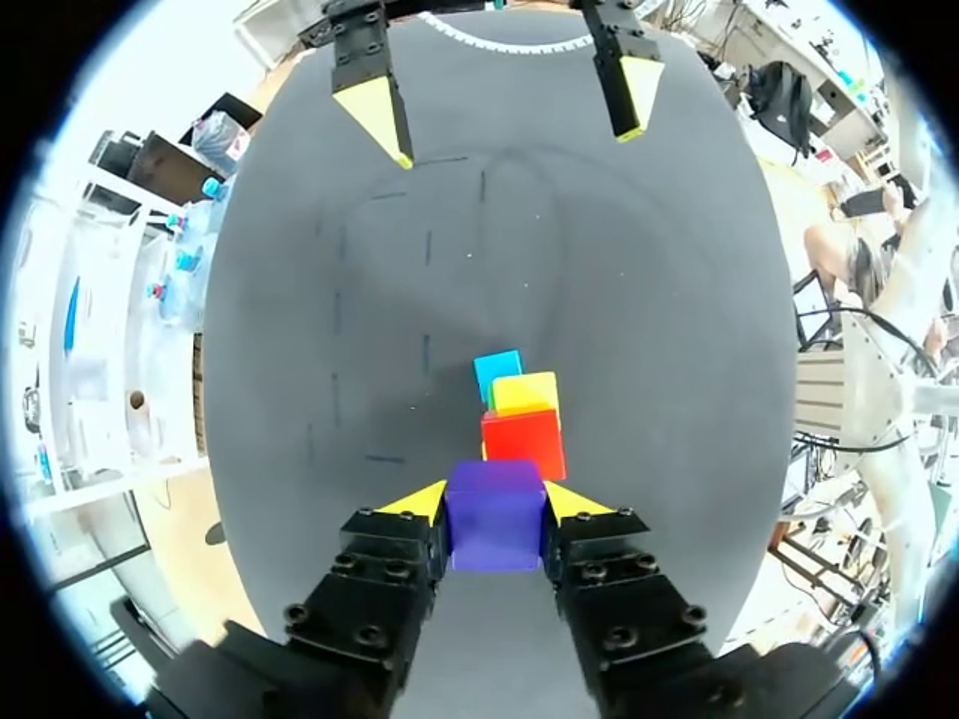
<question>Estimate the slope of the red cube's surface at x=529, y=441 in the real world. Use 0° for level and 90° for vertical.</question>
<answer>1°.</answer>
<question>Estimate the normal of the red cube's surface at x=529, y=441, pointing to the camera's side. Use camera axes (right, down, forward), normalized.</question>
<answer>[-0.08, -0.05, -1.00]</answer>
